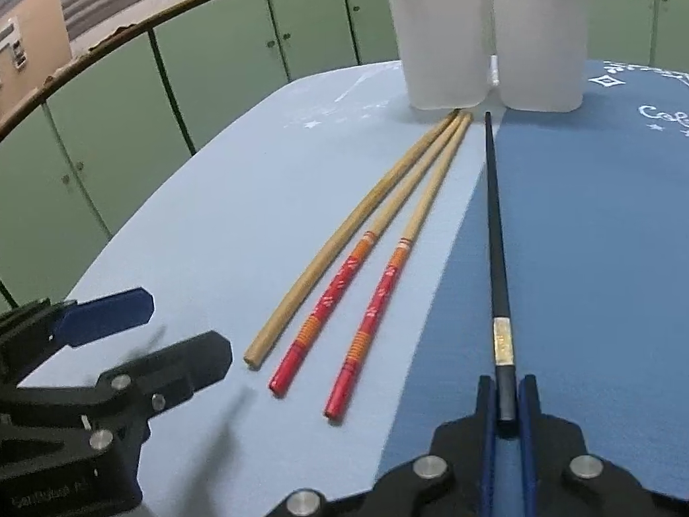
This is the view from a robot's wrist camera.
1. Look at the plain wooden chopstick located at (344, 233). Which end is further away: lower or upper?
the upper end
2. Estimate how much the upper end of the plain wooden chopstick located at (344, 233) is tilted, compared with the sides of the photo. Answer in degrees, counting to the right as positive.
39
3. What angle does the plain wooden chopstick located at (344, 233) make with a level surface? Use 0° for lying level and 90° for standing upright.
0°
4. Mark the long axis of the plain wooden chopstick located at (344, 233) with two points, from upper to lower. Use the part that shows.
(455, 110) and (248, 366)
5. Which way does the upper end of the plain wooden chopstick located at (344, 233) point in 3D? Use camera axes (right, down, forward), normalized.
x=0.51, y=-0.67, z=0.54
